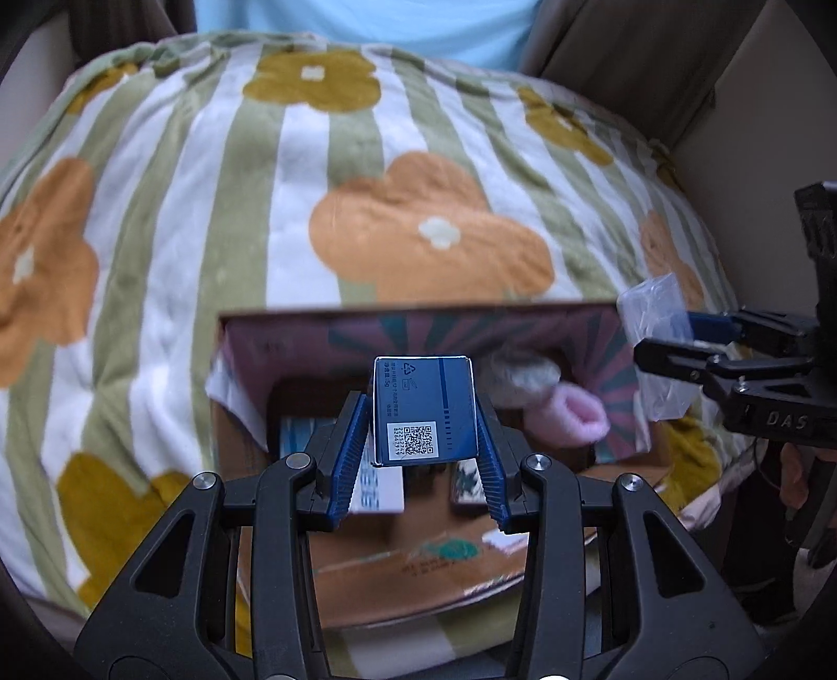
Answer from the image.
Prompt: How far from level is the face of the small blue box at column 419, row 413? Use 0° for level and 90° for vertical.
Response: 2 deg

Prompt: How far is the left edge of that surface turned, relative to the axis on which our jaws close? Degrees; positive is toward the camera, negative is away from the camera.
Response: 13

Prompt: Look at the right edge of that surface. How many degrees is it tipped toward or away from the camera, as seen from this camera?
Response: away by 14 deg

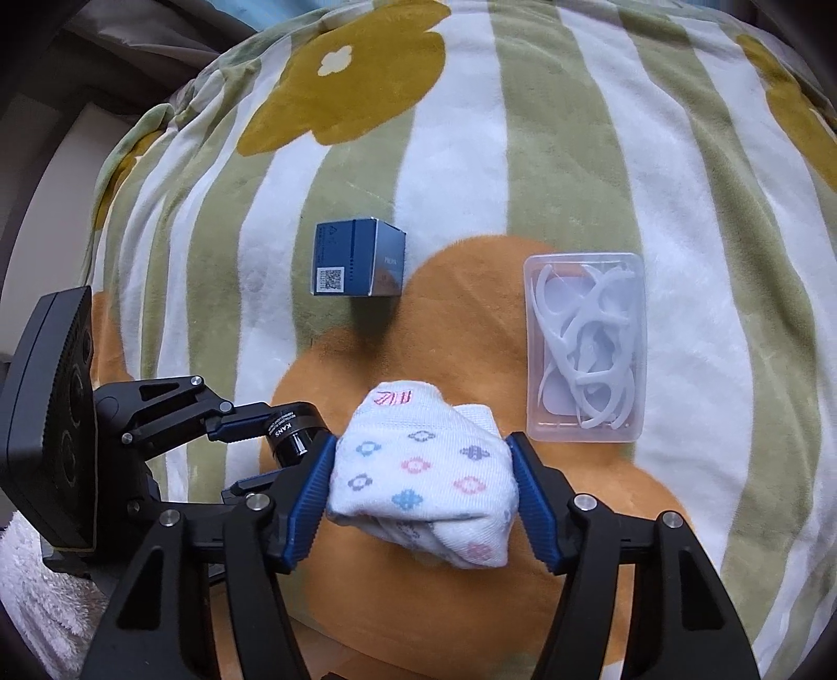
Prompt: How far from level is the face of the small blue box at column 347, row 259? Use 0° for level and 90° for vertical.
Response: 17 deg

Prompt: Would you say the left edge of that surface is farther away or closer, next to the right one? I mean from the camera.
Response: farther away

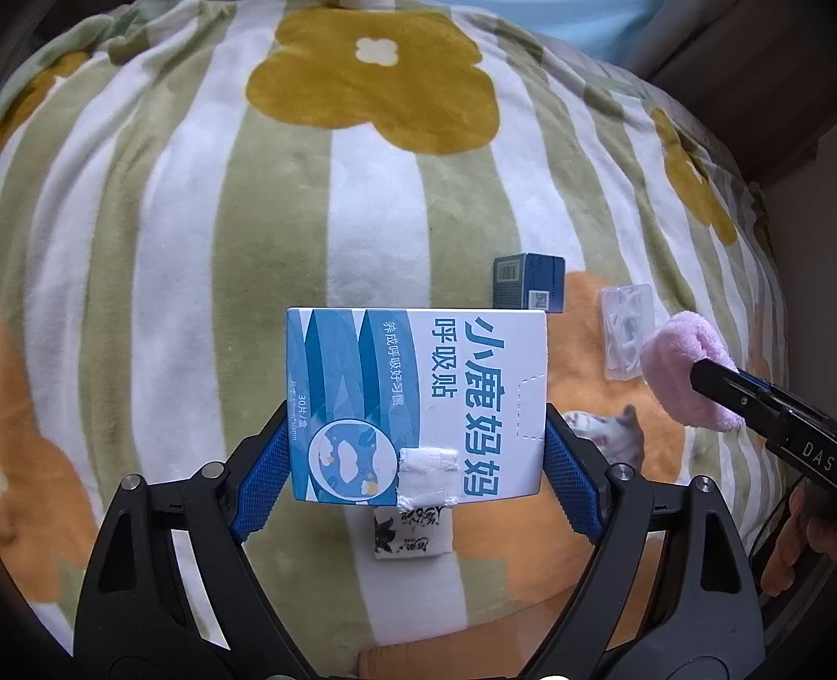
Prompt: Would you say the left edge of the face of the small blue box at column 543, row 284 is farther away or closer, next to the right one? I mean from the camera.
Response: closer

